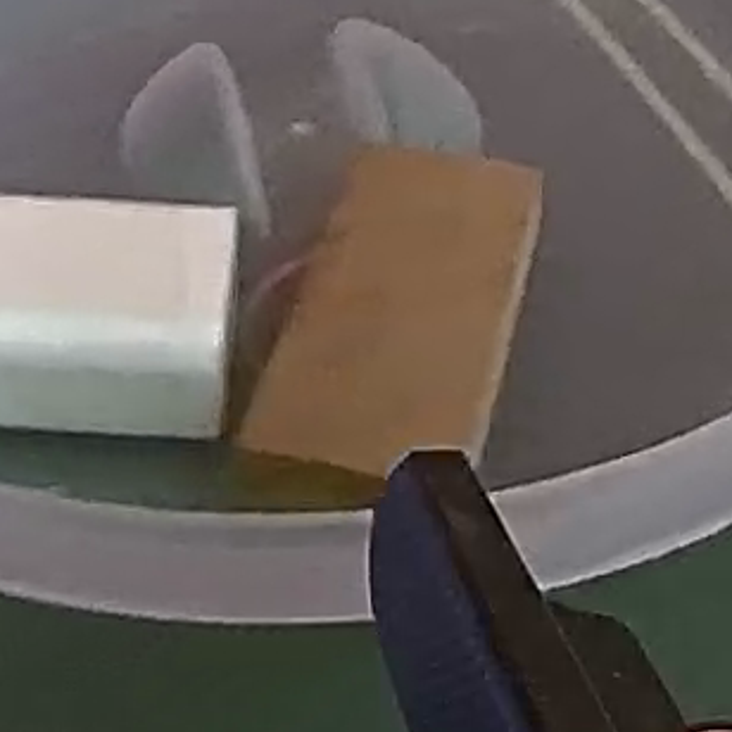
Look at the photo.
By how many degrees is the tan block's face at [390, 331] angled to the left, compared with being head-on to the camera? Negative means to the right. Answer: -2
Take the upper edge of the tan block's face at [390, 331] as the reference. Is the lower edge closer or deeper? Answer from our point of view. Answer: closer
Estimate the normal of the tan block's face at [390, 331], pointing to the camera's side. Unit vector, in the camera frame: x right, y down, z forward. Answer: x=0.01, y=-0.67, z=-0.74
